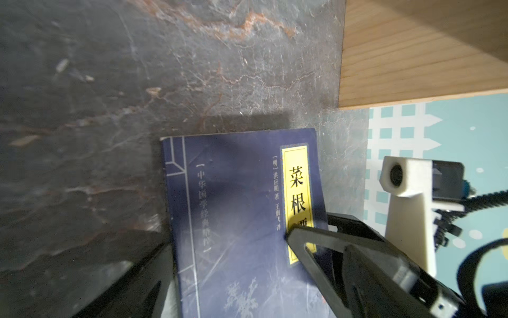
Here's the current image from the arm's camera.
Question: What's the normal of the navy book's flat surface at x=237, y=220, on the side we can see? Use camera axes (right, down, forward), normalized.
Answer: [0.60, 0.03, -0.80]

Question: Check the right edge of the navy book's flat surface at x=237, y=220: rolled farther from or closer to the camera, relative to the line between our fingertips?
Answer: farther

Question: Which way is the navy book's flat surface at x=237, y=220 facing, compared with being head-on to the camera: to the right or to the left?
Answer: right

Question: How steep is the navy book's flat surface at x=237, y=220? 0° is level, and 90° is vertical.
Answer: 11 degrees

